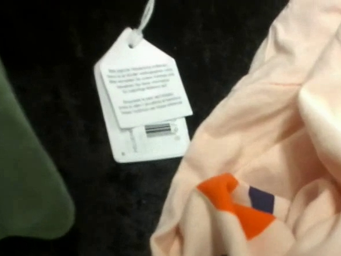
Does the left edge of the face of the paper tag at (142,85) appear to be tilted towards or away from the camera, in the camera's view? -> towards the camera
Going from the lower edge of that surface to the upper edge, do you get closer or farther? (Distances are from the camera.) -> farther
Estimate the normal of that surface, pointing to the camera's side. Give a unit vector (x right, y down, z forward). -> [0.27, -0.30, -0.91]
